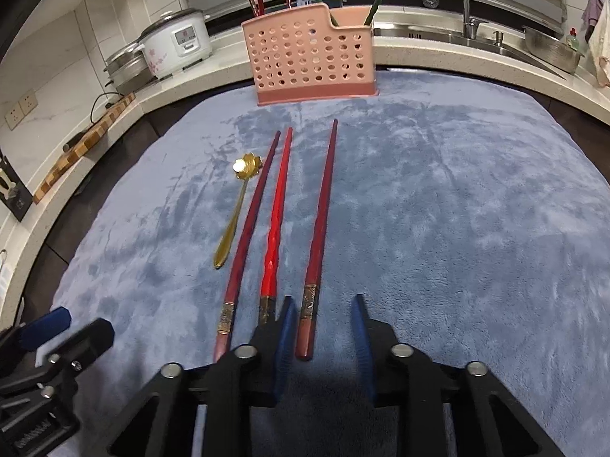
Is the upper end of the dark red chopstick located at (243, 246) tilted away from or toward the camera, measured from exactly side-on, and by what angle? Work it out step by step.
Ends: upper (279, 131); lower (220, 362)
Axis, lower to upper (right, down, forward): x=0.06, y=-0.75, z=0.66
Result: 45° away from the camera.

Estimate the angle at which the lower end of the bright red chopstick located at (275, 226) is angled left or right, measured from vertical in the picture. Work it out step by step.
Ends: lower (266, 325); upper (290, 127)
Result: 7° left.

